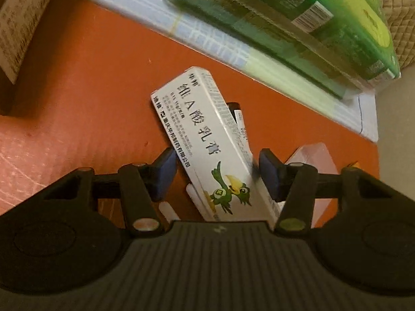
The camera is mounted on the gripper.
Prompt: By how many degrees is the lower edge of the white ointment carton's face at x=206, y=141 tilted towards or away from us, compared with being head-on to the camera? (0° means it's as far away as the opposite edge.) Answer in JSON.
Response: {"direction": "away", "degrees": 2}

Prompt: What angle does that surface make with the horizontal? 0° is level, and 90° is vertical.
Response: 54 degrees.

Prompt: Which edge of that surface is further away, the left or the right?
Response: Left.

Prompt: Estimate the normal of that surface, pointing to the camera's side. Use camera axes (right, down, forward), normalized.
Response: x=-0.40, y=0.09, z=-0.91

